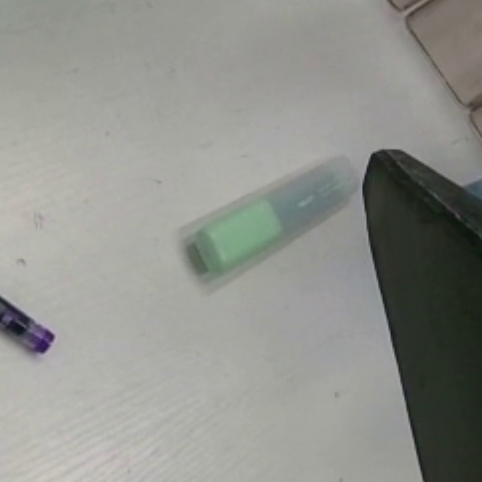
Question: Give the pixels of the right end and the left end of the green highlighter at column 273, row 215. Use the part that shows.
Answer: column 356, row 172 and column 191, row 257

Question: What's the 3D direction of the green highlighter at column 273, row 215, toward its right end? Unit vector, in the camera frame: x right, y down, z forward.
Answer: x=0.65, y=-0.34, z=0.69

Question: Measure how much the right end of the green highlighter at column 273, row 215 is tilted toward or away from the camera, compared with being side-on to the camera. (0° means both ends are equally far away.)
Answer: 47° away from the camera

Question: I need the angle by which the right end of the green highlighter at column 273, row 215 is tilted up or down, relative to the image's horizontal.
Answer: 27° up

